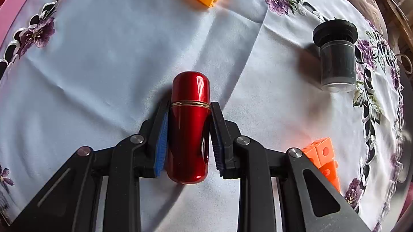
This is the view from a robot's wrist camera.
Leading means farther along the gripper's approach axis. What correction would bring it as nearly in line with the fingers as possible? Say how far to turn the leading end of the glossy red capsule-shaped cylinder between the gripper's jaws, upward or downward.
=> Turn it down by 53°.
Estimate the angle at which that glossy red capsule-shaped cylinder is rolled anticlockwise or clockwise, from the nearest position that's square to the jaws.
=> Clockwise by 3°.
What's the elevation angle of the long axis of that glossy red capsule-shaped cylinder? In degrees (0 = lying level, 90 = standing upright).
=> 5°.
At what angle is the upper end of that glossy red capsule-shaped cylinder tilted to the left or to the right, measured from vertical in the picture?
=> Right by 3°.
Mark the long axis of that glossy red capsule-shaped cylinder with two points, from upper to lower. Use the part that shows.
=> column 192, row 71 and column 186, row 183
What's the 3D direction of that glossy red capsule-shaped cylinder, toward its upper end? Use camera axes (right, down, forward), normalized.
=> x=0.03, y=-1.00, z=0.07
